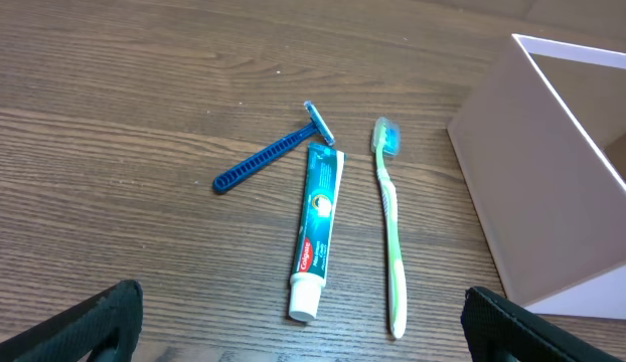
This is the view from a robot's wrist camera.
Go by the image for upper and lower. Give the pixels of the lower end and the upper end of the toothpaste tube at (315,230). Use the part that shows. (302,321) and (326,144)
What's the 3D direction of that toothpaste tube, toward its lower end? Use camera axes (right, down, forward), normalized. (-0.12, 0.74, -0.66)
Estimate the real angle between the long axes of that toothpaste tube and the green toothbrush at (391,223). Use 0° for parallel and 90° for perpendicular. 5 degrees
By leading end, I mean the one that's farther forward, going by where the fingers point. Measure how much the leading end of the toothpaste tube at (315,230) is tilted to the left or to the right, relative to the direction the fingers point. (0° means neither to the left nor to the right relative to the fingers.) 8 degrees right
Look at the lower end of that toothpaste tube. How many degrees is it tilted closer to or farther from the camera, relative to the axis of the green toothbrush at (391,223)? 3 degrees closer
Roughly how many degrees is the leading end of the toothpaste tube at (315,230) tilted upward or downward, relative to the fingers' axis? 22 degrees up
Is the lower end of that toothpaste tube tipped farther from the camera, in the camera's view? No
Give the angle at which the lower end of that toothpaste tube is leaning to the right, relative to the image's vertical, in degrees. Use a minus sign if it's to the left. -8
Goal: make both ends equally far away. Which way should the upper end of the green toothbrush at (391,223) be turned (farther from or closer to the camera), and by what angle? Turn it 35 degrees closer to the camera
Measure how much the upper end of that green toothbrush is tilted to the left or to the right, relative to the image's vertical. 6 degrees left
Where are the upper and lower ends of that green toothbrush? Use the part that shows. (380,117) and (402,338)
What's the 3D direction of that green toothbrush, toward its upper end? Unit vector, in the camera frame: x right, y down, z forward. (0.06, -0.78, 0.63)
